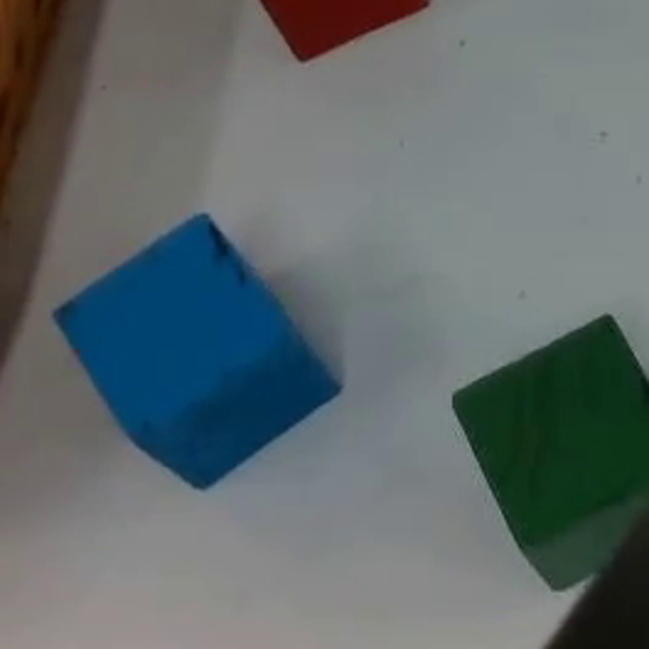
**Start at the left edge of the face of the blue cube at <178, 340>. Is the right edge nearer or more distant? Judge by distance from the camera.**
Nearer

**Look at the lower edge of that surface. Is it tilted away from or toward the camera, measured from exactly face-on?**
Toward

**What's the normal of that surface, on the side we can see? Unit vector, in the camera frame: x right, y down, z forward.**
x=-0.31, y=-0.39, z=-0.87

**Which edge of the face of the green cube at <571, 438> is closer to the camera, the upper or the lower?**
Lower

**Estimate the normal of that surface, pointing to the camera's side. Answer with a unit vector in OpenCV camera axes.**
x=-0.32, y=-0.39, z=-0.86

